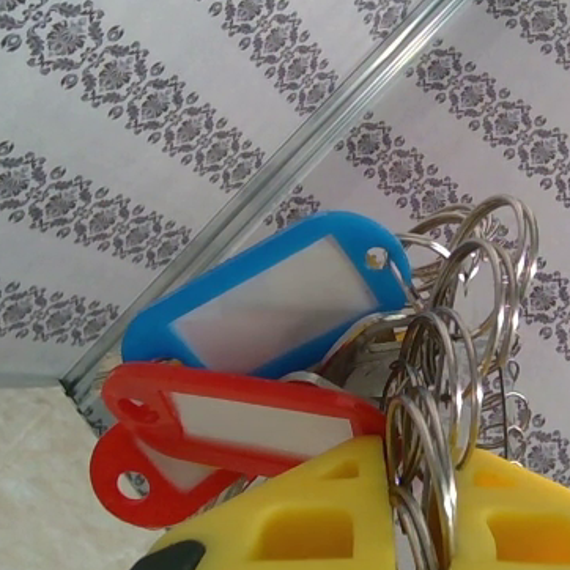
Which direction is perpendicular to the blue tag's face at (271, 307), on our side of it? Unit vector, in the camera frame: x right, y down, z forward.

[-0.22, 0.14, -0.96]

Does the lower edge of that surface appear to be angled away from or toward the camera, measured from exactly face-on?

away

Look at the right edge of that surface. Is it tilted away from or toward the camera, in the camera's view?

toward

